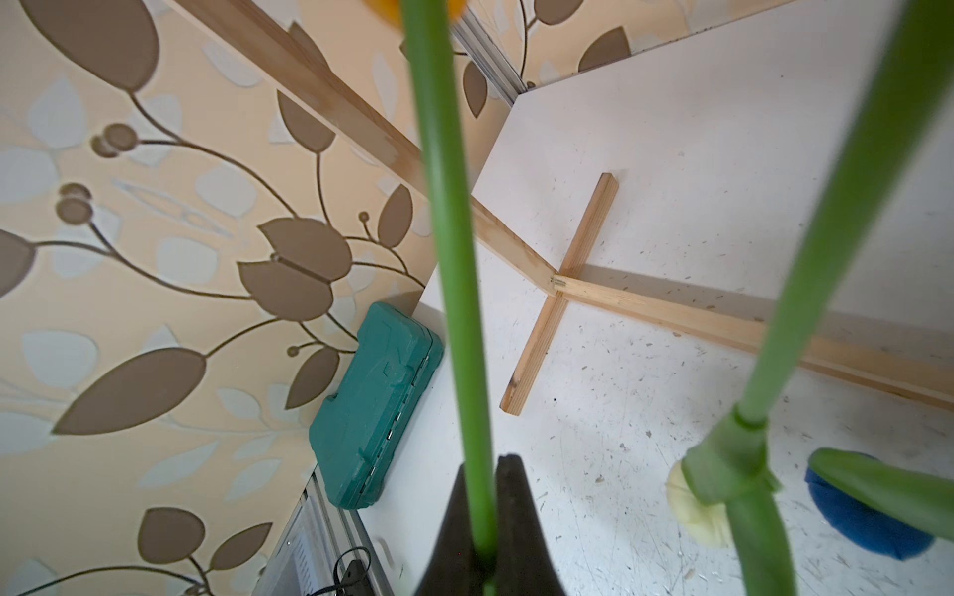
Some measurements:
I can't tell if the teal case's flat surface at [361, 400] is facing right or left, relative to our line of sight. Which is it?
Left.

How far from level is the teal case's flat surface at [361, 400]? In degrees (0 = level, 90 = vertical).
2°.

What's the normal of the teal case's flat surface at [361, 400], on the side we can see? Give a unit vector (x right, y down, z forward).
(-0.67, -0.38, -0.64)

